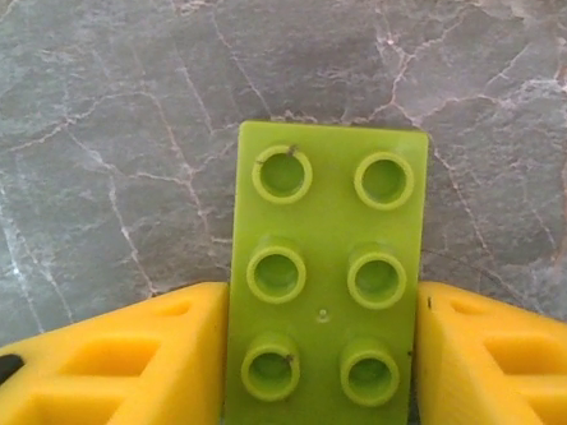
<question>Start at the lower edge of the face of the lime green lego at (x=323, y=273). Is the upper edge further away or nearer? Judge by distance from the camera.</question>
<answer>Nearer</answer>
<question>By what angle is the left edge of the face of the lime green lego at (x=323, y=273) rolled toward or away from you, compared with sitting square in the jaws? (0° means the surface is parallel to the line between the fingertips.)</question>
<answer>Toward me by 1°</answer>
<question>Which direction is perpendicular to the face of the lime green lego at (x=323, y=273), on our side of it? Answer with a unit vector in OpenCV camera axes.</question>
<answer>[-0.07, 0.19, -0.98]</answer>
